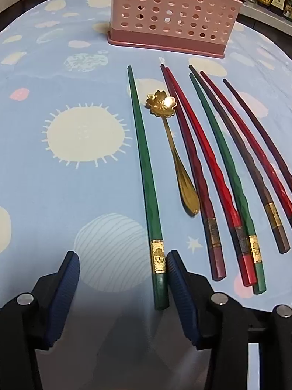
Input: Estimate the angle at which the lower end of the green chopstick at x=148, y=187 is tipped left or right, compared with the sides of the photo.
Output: right by 8°
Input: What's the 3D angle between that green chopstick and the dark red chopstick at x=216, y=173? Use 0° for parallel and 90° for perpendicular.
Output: 4°
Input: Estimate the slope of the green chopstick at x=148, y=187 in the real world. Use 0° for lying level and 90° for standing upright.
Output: 1°
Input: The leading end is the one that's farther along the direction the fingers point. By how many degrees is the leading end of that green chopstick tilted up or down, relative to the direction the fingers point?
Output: up by 45°
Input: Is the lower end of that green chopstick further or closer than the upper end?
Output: closer
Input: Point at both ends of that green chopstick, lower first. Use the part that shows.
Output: x=162, y=309 and x=129, y=65
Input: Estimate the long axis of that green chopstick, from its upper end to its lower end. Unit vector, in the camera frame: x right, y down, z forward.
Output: x=0.11, y=0.86, z=-0.49
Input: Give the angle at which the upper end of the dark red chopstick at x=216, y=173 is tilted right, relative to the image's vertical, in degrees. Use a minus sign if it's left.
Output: -22
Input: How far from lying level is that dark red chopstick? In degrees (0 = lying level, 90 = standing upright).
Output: 1°
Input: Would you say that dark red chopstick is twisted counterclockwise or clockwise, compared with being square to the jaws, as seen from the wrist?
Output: counterclockwise
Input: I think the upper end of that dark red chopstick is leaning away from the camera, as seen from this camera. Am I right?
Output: yes
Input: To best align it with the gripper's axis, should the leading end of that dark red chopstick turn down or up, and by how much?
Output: turn it down by 45°
